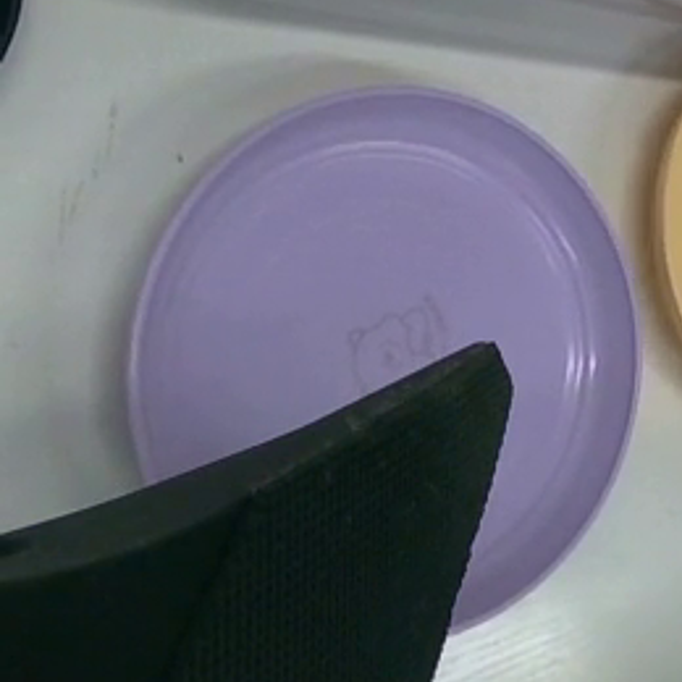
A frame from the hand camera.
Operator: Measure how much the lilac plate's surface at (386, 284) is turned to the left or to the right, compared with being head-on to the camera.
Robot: To the right by 29 degrees.
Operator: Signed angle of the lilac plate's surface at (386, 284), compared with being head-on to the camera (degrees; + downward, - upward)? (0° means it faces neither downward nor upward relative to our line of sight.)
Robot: -5
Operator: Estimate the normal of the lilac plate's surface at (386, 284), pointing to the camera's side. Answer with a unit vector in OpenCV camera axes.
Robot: (0.46, -0.04, -0.89)
